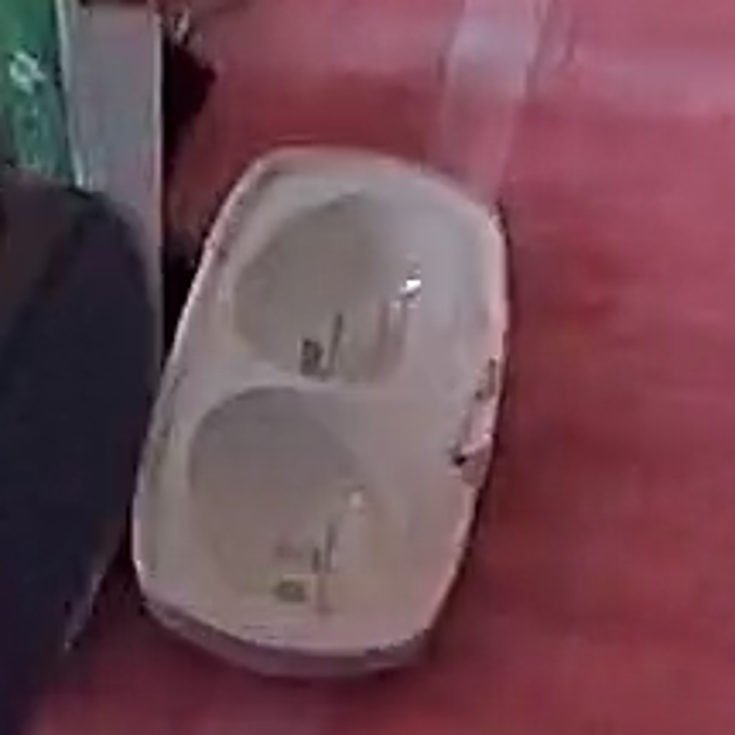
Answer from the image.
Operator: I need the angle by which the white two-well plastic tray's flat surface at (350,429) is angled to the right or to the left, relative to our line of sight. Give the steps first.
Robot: Normal (right, down, forward): x=0.07, y=-0.58, z=-0.81
Result: 4 deg right
